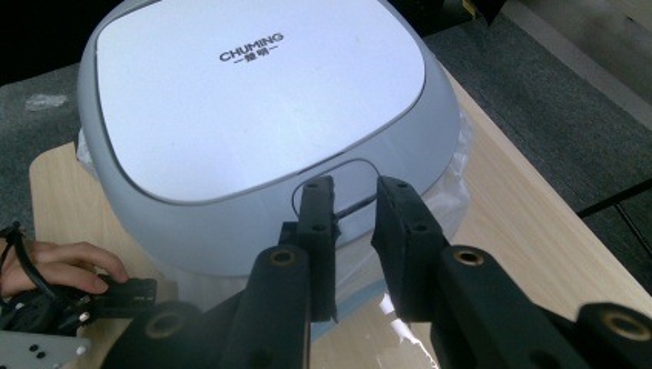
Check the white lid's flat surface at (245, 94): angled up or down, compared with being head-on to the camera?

up

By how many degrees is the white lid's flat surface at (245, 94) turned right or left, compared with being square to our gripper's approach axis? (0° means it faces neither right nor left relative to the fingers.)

left by 2 deg

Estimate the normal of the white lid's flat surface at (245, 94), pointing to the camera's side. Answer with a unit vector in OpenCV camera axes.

(-0.01, -0.43, -0.90)

